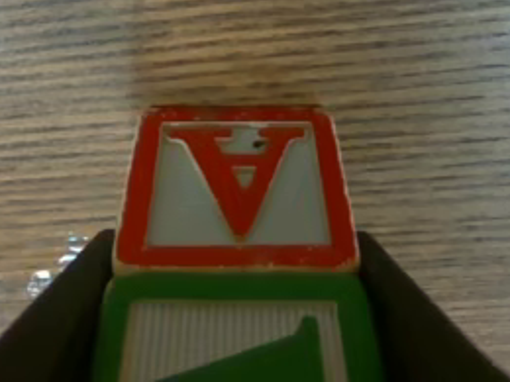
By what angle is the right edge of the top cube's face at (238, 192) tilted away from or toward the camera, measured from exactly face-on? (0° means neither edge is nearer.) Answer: 2° away from the camera.
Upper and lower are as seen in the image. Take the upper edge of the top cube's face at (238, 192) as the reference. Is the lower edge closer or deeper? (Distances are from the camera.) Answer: Closer.
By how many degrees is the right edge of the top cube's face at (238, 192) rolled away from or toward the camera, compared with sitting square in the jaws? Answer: 2° away from the camera.
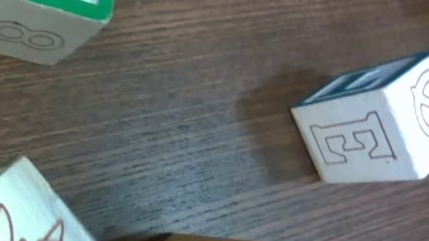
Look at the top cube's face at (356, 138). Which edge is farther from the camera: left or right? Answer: The left edge.
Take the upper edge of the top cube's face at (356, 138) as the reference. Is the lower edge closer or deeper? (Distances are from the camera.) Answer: Deeper.
